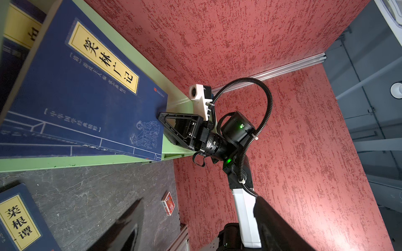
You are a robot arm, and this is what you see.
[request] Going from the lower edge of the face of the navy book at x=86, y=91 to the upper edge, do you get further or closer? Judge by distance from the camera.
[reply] Further
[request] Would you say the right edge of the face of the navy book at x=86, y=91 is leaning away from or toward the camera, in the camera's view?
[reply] Away
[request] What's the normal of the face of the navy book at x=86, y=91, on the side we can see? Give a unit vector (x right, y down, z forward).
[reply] x=0.94, y=-0.18, z=-0.29
